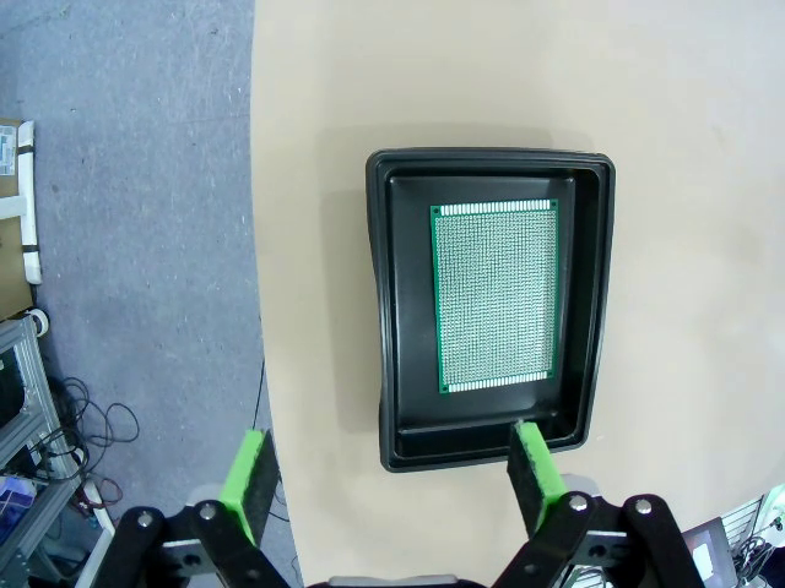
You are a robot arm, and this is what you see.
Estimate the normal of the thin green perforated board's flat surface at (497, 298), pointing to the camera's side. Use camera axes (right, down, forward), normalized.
[0.11, 0.27, -0.96]
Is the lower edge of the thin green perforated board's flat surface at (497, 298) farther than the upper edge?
yes
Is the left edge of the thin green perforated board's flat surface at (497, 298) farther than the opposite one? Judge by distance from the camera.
no
